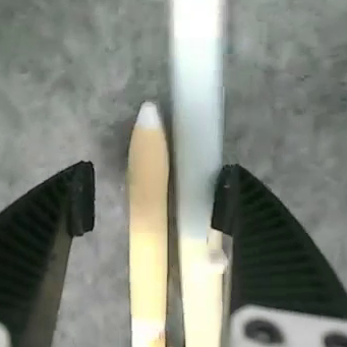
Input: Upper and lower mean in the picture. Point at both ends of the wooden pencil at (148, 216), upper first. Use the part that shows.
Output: (148, 102) and (148, 346)
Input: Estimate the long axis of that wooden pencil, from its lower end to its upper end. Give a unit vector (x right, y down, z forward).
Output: [0.03, -0.89, -0.46]
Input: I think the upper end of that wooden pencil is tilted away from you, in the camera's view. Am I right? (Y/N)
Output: N
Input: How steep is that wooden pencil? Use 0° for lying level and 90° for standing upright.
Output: 0 degrees
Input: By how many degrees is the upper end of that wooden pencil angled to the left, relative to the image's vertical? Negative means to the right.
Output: 0
